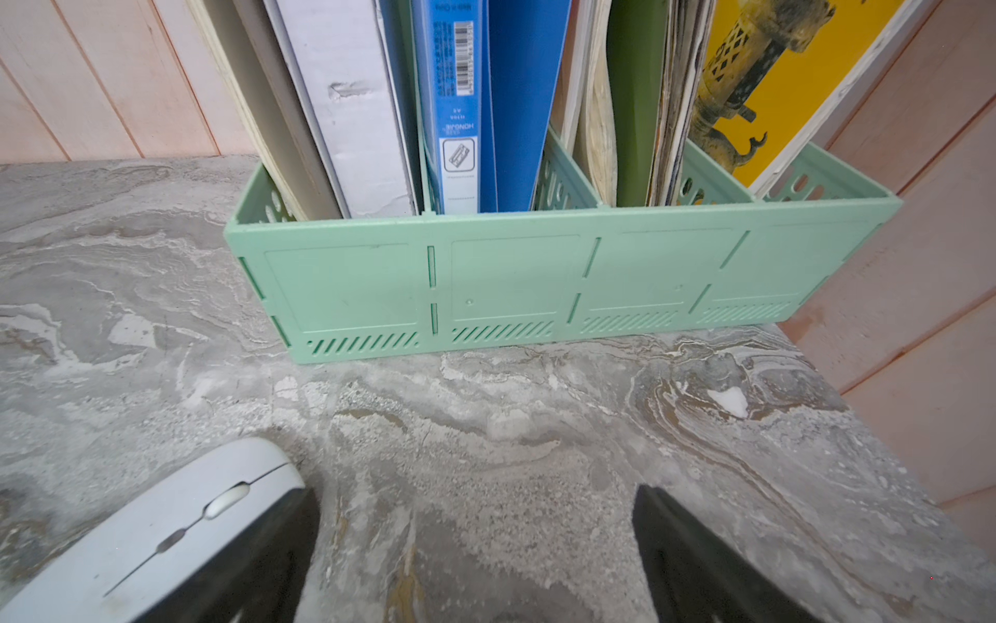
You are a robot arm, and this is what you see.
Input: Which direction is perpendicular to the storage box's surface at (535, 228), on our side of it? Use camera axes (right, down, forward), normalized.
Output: (0.15, 0.74, -0.65)
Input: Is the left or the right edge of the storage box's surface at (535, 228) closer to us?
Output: The left edge.
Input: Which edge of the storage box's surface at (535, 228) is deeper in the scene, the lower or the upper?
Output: The lower edge.
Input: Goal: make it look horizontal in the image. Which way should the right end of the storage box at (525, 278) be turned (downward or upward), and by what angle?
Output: Turn it downward by 7°.
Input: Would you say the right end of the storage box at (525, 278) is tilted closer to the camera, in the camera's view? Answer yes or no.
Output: No.
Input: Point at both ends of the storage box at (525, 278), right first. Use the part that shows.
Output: (900, 234) and (235, 311)
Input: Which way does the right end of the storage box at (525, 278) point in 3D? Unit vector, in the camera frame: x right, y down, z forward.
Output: (0.99, -0.11, 0.13)
